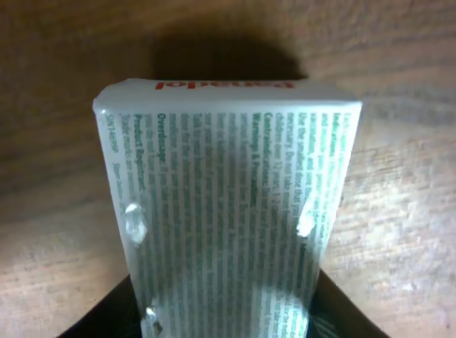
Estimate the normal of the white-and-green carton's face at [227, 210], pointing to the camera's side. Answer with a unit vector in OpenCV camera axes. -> [0.05, 0.40, -0.92]
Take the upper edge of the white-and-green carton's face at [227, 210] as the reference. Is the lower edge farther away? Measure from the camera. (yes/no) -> yes
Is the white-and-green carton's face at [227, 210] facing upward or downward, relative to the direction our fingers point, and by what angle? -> up by 1°
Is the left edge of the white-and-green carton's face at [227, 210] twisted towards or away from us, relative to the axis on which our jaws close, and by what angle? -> towards by 1°
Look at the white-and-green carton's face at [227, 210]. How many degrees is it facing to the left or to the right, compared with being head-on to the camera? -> right by 3°
